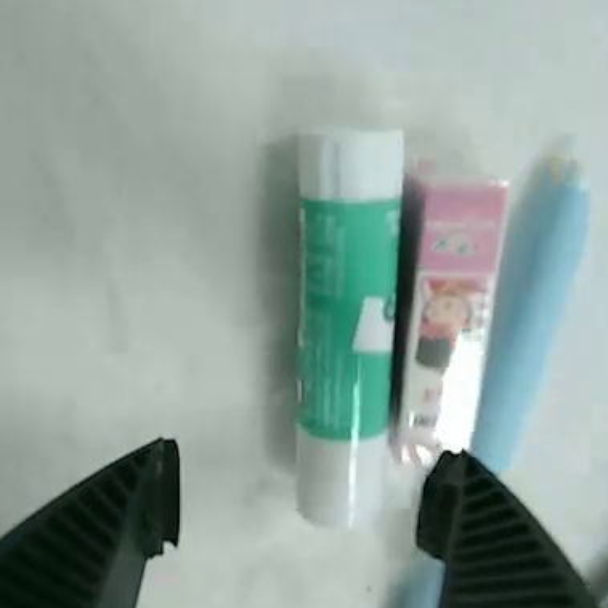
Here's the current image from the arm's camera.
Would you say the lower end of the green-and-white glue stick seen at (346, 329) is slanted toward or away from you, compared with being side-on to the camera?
Away from me
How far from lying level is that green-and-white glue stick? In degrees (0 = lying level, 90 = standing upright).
4°
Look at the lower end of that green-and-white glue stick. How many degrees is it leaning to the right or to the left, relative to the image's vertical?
2° to the left
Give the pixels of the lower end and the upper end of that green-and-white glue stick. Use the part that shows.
(340, 527) and (354, 126)
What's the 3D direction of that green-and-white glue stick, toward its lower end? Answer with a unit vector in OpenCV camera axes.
x=0.00, y=0.94, z=0.35
